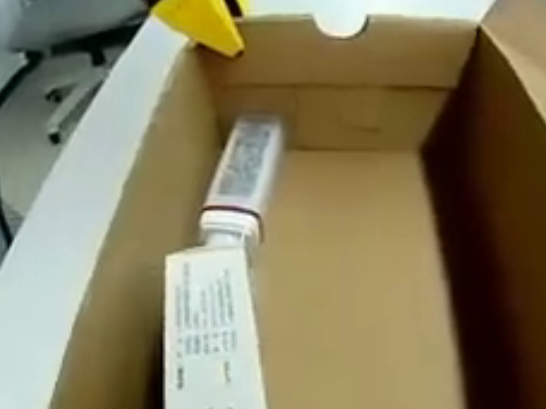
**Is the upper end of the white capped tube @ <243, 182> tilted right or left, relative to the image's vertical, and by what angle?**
18° right.

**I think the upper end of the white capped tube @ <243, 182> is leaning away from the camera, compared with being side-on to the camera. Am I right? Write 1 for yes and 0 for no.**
1

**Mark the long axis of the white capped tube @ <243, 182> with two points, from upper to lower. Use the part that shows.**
<264, 115> and <221, 250>

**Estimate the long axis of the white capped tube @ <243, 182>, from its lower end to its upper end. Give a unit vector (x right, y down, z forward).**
[0.18, -0.70, 0.69]

